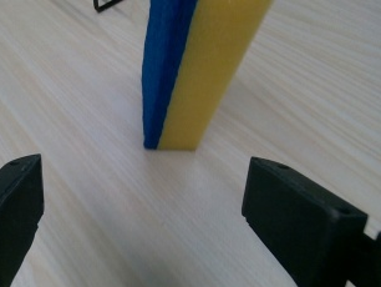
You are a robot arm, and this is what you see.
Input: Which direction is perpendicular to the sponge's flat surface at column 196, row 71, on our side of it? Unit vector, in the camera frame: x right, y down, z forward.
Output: x=0.14, y=0.85, z=-0.51
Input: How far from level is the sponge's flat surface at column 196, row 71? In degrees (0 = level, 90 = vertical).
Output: 88 degrees
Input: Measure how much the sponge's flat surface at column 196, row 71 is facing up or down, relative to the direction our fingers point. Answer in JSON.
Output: {"direction": "down", "degrees": 41}
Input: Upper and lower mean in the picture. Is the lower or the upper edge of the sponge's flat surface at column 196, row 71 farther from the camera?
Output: lower
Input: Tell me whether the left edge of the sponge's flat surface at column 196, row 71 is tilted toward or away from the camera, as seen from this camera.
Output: toward
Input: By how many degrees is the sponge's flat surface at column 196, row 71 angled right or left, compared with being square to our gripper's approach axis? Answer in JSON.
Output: {"direction": "none", "degrees": 0}
